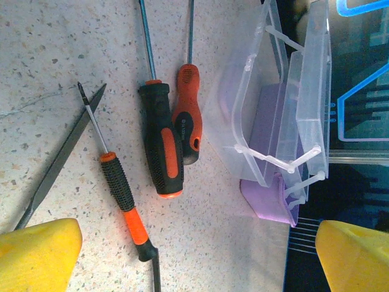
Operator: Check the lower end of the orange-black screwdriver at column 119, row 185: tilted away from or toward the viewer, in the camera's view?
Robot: Away from the viewer
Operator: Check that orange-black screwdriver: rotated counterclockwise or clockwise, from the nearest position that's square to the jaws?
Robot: Counterclockwise
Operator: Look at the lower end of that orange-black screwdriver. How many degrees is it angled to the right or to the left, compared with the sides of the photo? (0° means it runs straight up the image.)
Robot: 22° to the right
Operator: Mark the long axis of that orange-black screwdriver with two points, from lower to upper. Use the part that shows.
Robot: column 162, row 290 and column 78, row 82
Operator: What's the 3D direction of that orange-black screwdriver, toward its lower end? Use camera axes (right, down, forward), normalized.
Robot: x=0.24, y=0.91, z=0.33
